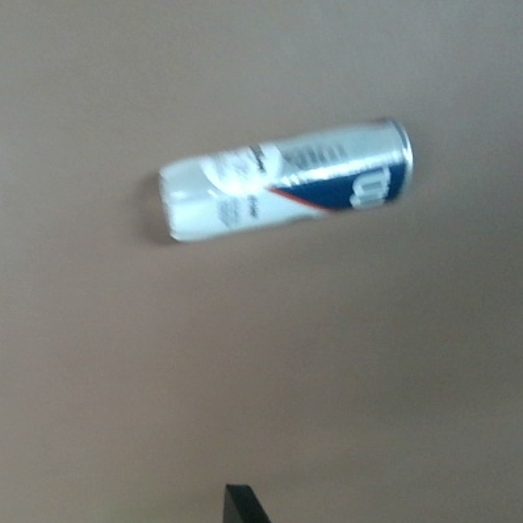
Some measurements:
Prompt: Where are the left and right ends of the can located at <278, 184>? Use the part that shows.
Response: <163, 207> and <412, 158>

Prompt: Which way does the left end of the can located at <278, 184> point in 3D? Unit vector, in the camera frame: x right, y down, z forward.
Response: [-0.96, 0.17, -0.23]

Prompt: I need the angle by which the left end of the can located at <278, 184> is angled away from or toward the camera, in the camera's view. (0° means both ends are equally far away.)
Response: 17 degrees toward

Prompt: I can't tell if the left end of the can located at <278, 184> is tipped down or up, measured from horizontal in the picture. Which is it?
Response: Down

